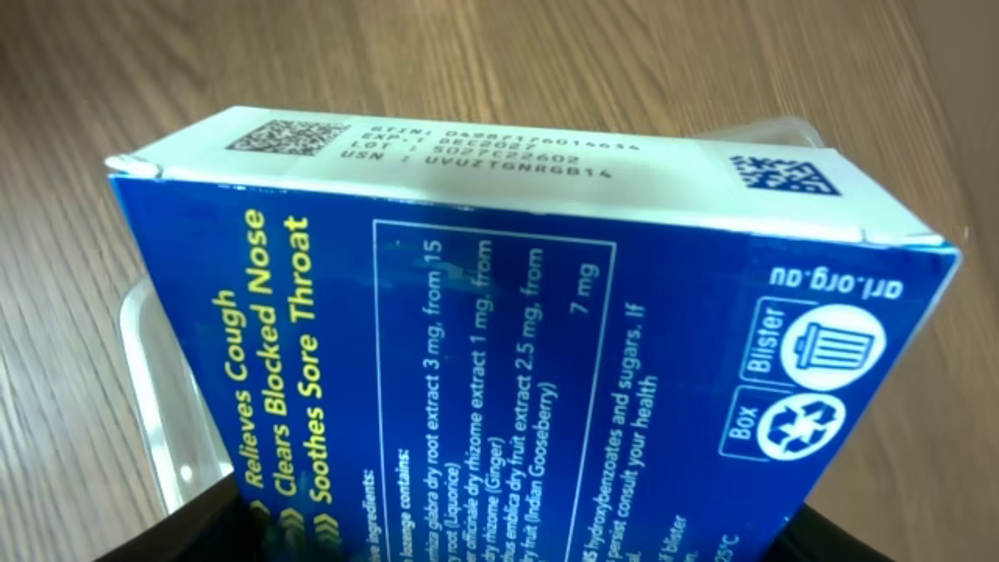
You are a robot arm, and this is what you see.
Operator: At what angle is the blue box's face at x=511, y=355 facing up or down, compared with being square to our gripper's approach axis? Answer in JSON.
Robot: {"direction": "down", "degrees": 3}
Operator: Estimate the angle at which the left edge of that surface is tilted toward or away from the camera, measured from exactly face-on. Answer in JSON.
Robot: {"direction": "away", "degrees": 4}
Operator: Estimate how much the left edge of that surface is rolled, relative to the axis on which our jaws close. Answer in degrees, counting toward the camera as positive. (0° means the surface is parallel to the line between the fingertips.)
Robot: -5
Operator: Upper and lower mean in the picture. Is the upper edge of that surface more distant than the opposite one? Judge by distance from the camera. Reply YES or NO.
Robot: NO
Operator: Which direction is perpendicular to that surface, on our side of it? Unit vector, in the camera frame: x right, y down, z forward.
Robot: (-0.08, 0.46, -0.88)
